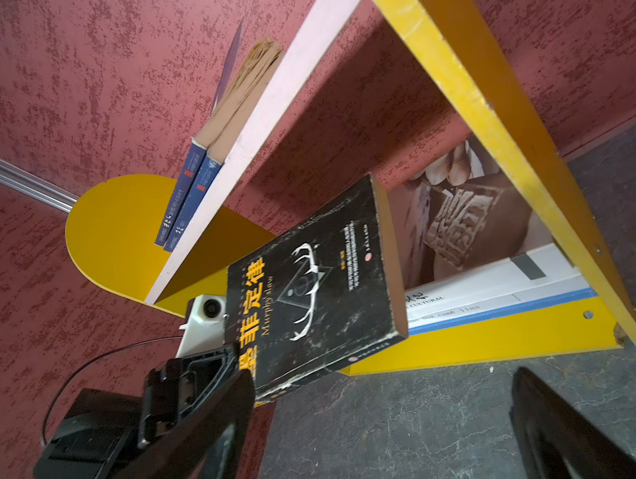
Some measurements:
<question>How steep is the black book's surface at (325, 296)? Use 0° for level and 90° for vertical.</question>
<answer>16°</answer>
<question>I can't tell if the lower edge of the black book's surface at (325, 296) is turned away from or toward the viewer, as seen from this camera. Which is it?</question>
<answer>toward</answer>
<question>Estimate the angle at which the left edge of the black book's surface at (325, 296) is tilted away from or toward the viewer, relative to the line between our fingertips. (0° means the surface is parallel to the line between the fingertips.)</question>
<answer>34° away</answer>
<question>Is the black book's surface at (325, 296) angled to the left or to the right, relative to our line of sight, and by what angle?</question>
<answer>46° left</answer>
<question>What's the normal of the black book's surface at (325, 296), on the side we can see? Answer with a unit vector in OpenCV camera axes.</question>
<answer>x=-0.70, y=-0.40, z=-0.59</answer>
